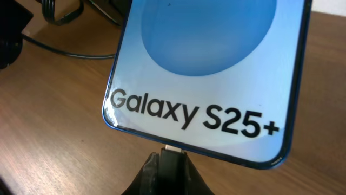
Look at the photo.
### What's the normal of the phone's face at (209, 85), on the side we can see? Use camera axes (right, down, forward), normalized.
x=-0.23, y=-0.17, z=-0.96

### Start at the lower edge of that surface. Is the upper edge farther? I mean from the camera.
yes

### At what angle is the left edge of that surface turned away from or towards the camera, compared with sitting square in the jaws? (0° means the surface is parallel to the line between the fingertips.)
14° away

